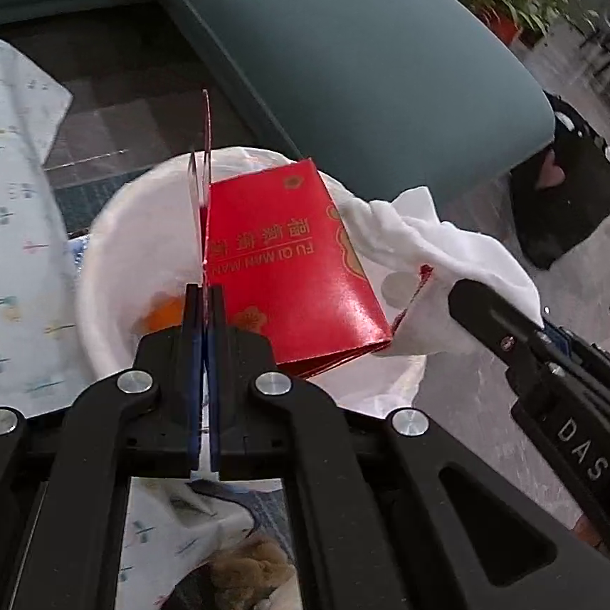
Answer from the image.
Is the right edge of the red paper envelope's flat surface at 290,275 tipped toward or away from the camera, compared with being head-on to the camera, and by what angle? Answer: 5 degrees toward the camera
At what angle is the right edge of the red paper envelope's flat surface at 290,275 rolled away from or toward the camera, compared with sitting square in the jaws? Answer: 14 degrees toward the camera
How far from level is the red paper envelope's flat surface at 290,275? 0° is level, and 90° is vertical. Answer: 26 degrees
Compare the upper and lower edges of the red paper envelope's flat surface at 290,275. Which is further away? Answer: the upper edge
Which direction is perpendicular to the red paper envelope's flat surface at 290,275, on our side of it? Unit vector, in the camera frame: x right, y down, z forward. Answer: x=-0.04, y=-0.45, z=-0.89
